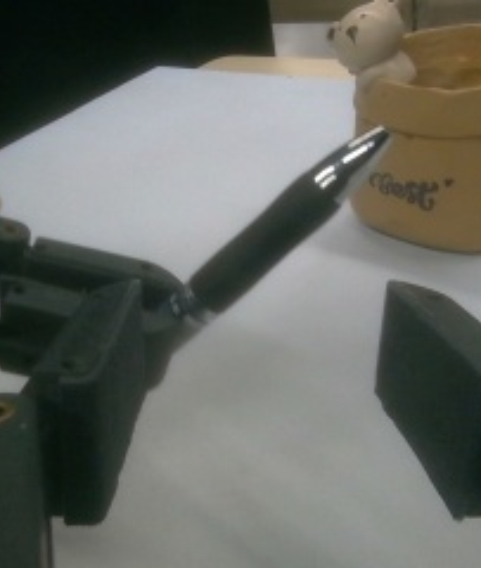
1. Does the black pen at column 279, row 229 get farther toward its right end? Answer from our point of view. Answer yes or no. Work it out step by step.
Ends: right column 386, row 133; left column 179, row 317
Axis, left to right (right, down, forward): (0.70, -0.61, -0.37)
Result: No.
